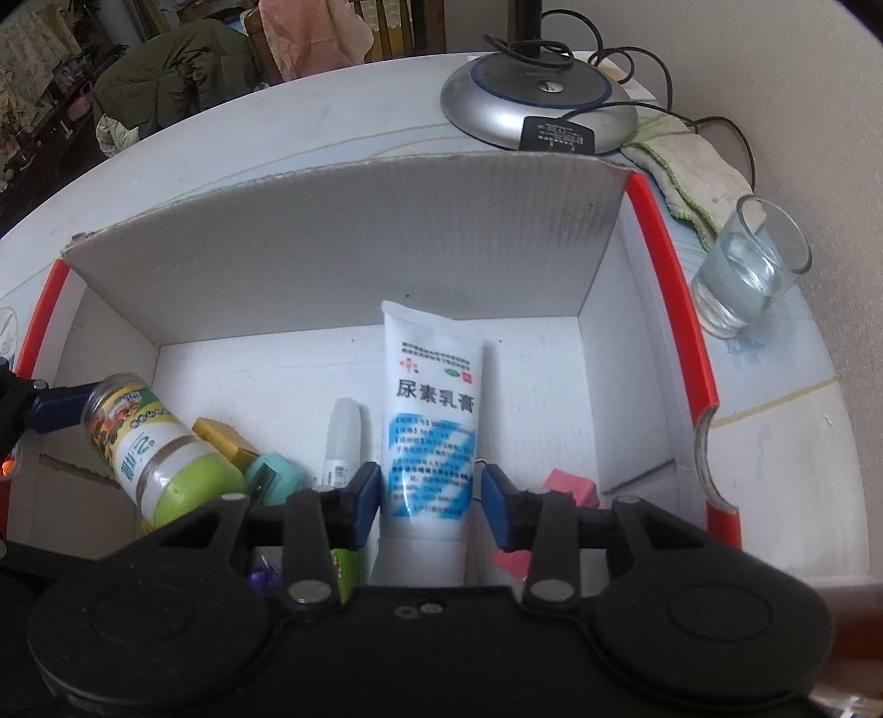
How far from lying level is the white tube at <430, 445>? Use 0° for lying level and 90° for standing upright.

0°

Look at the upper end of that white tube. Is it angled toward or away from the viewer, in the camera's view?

Away

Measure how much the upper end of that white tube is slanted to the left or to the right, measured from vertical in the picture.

3° right

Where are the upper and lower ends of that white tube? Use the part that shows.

<438, 303> and <422, 586>

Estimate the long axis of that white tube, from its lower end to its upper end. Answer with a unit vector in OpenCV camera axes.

[0.05, -0.91, 0.42]

